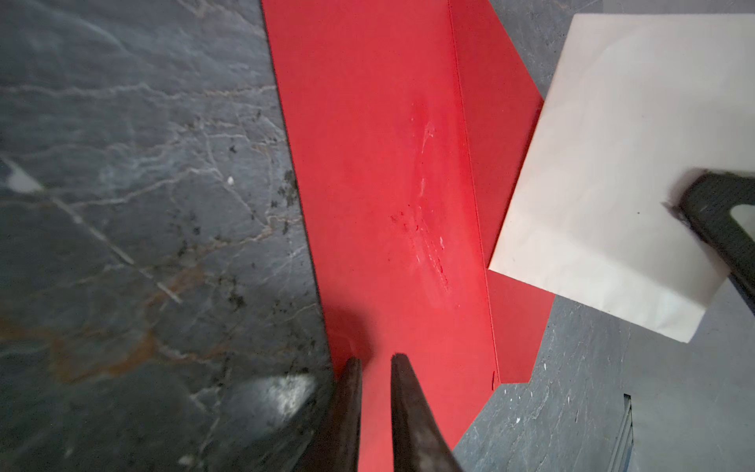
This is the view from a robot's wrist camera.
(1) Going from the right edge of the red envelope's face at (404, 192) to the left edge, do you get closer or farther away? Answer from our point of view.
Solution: Closer.
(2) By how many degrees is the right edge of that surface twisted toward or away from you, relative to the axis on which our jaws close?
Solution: Away by 39 degrees.
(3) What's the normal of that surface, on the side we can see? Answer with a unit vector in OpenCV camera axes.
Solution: [0.63, 0.00, -0.77]
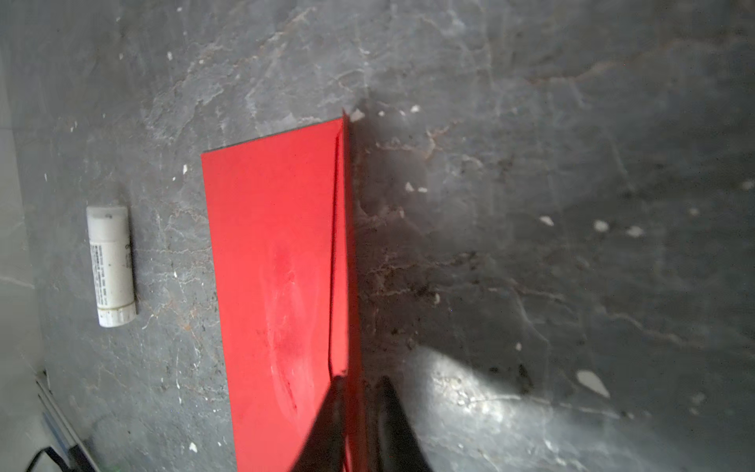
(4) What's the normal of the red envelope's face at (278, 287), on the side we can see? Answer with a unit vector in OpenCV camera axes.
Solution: [-0.45, 0.12, -0.89]
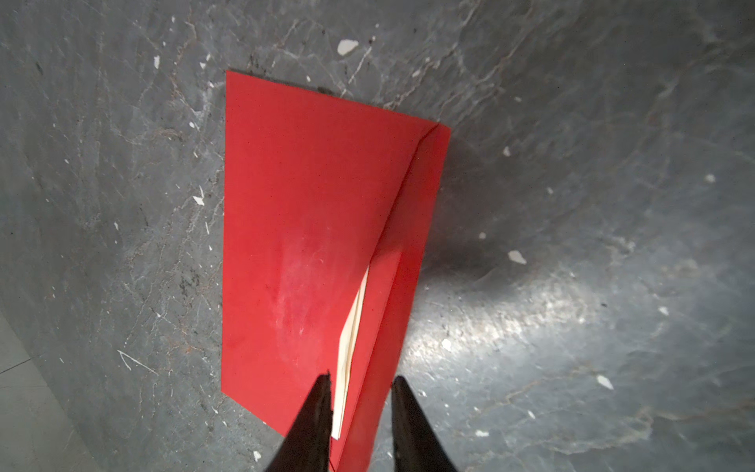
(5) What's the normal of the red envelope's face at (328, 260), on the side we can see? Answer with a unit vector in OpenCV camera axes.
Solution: [-0.36, 0.27, -0.90]
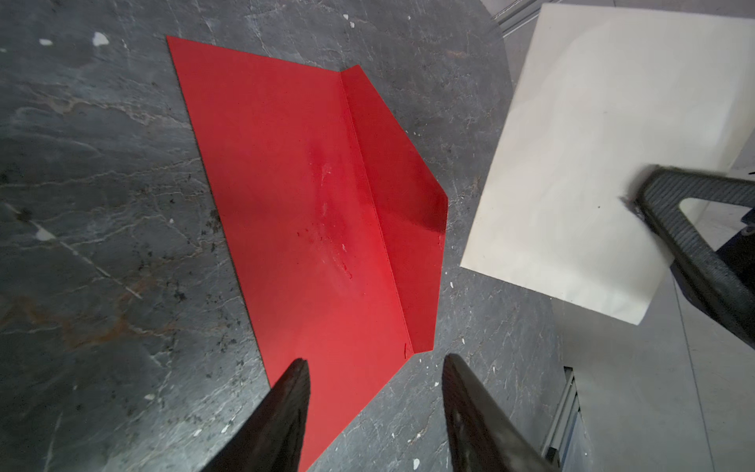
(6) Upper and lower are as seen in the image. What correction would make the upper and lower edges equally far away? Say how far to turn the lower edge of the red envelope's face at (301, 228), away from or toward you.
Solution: Turn it away from me by 9 degrees.
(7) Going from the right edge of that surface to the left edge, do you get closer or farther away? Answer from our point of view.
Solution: Closer.
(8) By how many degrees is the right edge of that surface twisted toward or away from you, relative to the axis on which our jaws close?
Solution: Away by 43 degrees.
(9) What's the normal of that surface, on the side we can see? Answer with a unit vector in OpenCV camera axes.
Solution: [0.69, -0.12, -0.71]
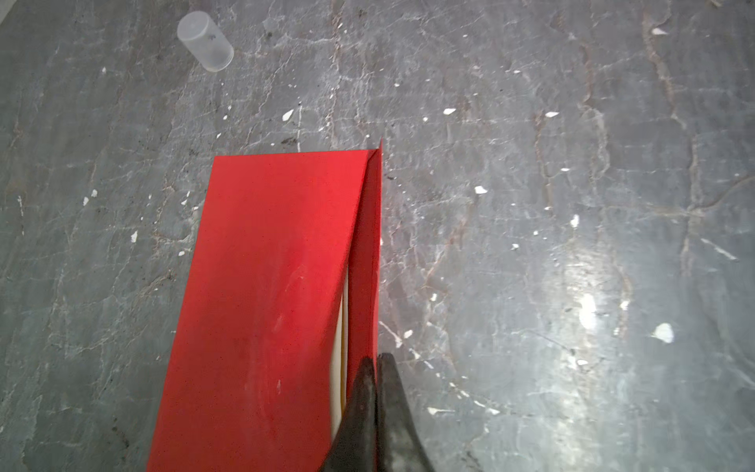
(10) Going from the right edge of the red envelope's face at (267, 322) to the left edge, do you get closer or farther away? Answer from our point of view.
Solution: Farther away.
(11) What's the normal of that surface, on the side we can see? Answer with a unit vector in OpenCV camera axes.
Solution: [-0.15, -0.23, -0.96]
